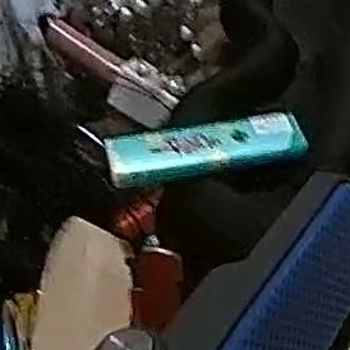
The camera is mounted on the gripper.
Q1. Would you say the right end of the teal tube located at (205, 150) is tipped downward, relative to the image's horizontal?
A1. nope

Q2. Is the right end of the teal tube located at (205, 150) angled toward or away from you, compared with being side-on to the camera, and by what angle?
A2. away by 9 degrees

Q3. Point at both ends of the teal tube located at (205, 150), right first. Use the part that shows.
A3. (304, 130) and (107, 168)

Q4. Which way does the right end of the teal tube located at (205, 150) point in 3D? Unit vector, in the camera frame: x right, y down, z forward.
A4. [0.97, -0.21, 0.11]

